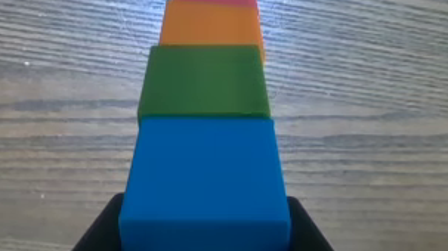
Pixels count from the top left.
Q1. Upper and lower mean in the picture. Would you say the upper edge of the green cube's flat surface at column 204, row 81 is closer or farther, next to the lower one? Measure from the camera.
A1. Farther.

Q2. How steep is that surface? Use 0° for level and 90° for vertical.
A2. 87°.

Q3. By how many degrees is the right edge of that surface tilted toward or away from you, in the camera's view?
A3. 2° toward.

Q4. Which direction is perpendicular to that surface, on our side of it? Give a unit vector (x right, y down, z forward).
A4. (0.01, -0.74, -0.67)

